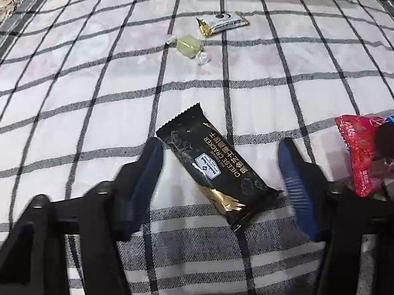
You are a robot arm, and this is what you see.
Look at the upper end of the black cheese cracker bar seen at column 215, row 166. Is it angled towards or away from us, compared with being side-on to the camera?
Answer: Away.
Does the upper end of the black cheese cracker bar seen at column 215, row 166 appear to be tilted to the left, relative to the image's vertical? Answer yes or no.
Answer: Yes.
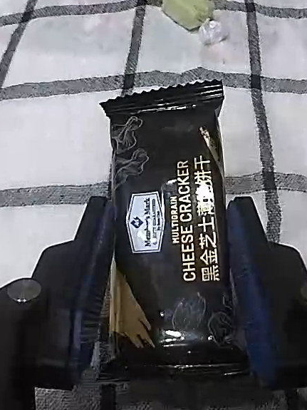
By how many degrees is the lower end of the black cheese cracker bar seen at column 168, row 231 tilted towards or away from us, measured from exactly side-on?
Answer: 18° towards.
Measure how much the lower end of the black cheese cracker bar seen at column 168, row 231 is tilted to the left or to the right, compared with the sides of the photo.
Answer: 1° right.
